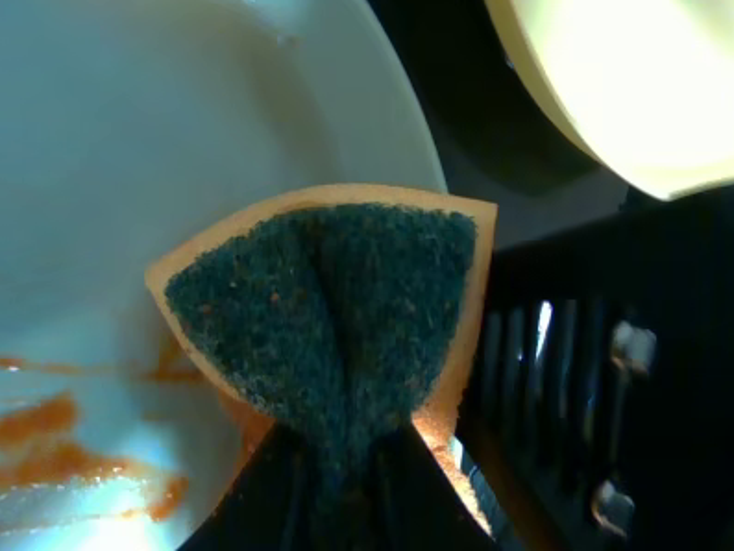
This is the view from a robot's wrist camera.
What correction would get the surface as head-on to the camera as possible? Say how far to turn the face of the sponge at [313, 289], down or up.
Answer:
Turn it down by 15°
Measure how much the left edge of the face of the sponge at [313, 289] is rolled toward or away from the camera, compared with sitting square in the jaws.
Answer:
Toward by 5°
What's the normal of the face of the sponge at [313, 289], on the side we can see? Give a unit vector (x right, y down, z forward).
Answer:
(0.13, -0.28, -0.95)
